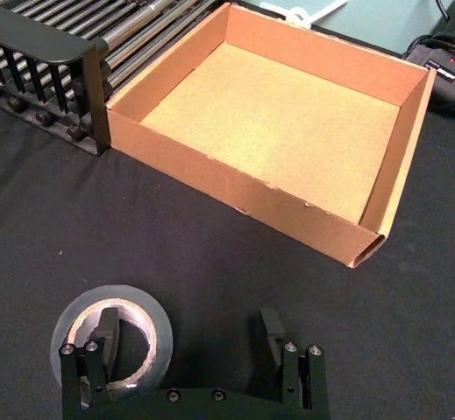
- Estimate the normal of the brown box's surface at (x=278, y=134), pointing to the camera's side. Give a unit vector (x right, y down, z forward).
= [0.16, -0.57, -0.80]
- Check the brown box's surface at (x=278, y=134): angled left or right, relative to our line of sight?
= Right.
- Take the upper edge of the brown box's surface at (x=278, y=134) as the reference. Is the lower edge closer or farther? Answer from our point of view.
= Closer.
